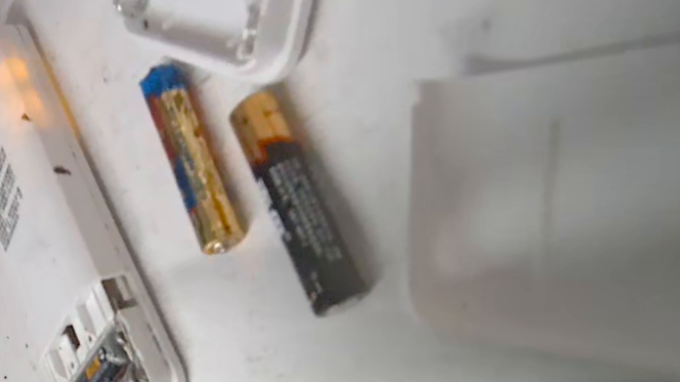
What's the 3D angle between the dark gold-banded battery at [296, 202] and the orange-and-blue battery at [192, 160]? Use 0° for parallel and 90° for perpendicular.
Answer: 3 degrees
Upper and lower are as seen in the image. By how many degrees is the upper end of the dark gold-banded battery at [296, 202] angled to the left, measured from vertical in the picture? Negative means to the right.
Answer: 24
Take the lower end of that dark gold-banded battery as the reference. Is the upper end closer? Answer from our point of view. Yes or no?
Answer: no
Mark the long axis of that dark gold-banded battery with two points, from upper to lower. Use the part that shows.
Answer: [249, 96] and [342, 305]
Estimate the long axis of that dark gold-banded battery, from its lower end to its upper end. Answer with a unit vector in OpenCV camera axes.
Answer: x=-0.43, y=-0.85, z=0.30
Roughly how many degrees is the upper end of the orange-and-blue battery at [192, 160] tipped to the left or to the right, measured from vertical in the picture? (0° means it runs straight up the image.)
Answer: 21 degrees to the left
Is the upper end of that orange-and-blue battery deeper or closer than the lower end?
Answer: deeper
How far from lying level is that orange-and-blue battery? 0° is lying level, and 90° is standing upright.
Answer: 0 degrees
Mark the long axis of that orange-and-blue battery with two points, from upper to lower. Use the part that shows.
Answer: [157, 66] and [226, 250]
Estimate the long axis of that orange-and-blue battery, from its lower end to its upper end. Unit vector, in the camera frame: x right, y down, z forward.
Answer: x=-0.40, y=-0.88, z=0.26
